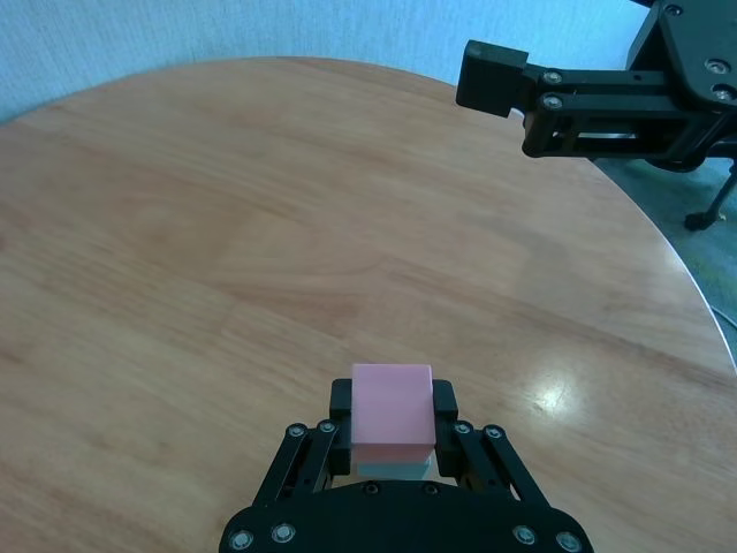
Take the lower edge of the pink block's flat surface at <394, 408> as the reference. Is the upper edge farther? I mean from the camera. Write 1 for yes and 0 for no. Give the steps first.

Normal (right, down, forward): [-0.02, -0.63, -0.78]
Result: 1

